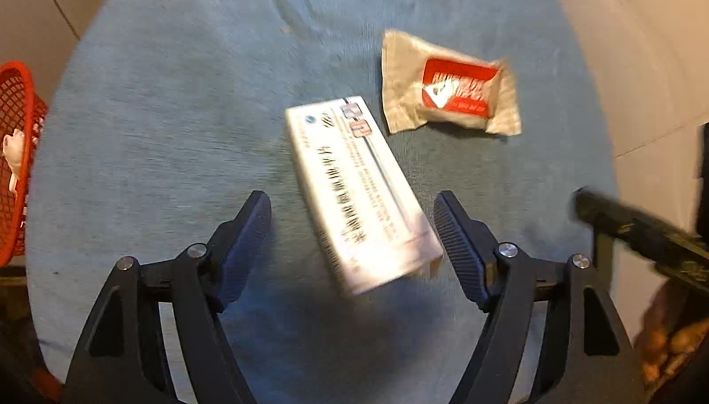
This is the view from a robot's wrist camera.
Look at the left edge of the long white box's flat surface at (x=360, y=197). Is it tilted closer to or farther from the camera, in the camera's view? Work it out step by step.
Normal (right, down, forward): [0.19, -0.26, -0.95]
Result: Closer to the camera.
